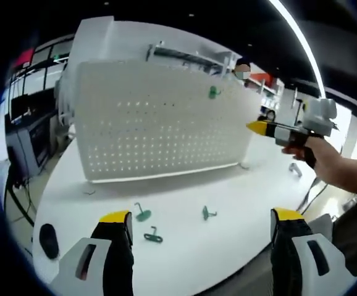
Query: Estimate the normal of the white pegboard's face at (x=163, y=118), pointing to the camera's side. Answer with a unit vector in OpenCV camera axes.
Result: (0.37, 0.44, -0.82)
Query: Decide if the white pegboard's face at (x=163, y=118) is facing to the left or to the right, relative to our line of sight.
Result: right
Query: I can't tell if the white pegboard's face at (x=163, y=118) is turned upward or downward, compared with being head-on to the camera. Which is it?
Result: down
